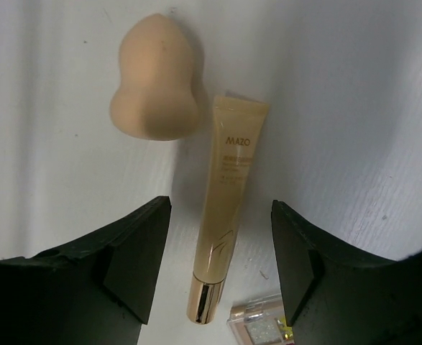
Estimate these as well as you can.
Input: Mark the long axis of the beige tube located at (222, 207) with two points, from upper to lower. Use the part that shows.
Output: (241, 99) and (202, 323)
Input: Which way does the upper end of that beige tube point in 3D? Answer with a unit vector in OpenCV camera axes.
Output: [0.15, -0.96, -0.25]
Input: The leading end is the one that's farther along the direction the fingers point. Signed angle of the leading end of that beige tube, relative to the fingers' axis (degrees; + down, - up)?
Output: -54
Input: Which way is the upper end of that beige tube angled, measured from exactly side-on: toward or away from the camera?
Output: toward
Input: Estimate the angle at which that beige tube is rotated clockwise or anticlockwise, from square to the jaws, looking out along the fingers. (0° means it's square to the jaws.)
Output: clockwise by 12 degrees
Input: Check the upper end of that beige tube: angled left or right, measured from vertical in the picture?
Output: right
